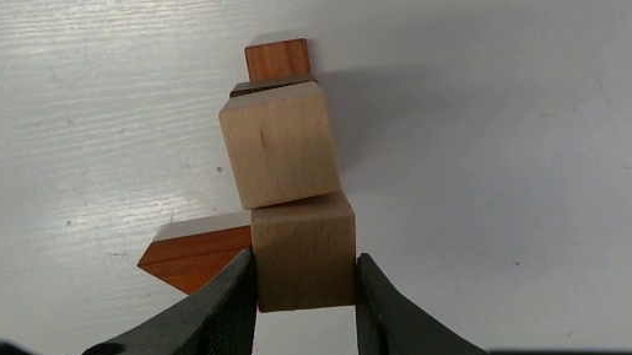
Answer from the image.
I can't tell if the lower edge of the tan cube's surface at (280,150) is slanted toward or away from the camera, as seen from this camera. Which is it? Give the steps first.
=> Normal (right, down, forward): x=-0.01, y=0.30, z=-0.95
Result: Away
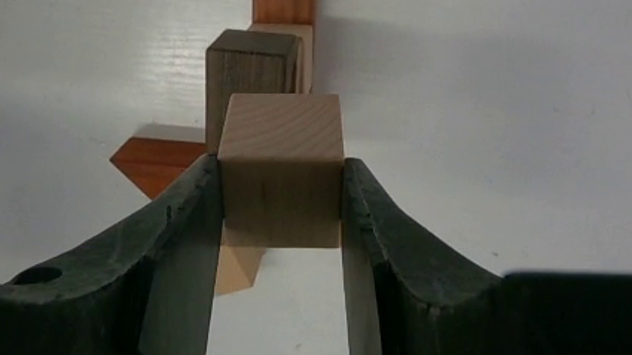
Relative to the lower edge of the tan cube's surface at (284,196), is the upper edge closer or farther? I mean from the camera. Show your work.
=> Normal (right, down, forward): x=-0.02, y=0.56, z=-0.83
Result: Closer
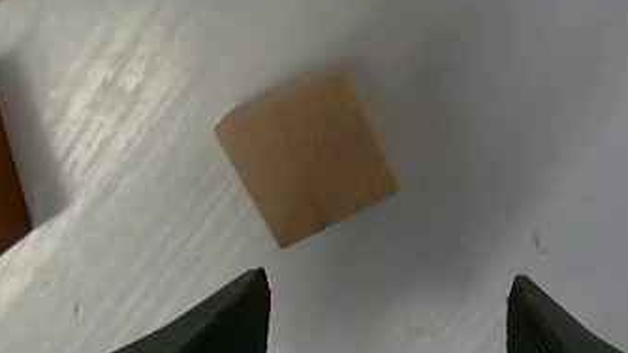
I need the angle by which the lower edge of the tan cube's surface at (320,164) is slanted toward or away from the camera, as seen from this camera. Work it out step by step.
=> Normal (right, down, forward): x=0.00, y=0.21, z=-0.98
Result: Away by 11°
